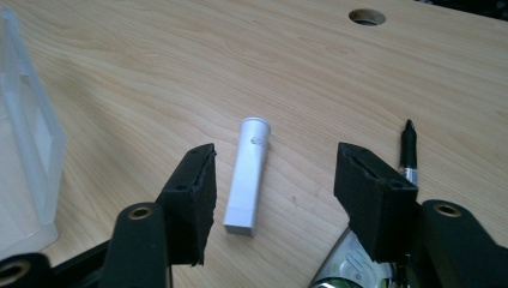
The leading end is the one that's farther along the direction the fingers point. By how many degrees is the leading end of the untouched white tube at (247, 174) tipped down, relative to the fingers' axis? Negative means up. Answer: -37
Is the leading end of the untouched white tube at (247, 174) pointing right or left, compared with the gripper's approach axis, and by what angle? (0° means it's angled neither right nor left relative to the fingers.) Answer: Right by 10 degrees
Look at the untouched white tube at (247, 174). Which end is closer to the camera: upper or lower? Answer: The lower end
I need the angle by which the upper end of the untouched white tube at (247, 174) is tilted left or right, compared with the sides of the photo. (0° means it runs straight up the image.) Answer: Right by 10 degrees
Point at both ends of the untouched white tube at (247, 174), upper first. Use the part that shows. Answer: (257, 117) and (237, 234)
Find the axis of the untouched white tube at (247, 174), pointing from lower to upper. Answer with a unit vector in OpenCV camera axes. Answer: x=0.13, y=-0.81, z=0.57
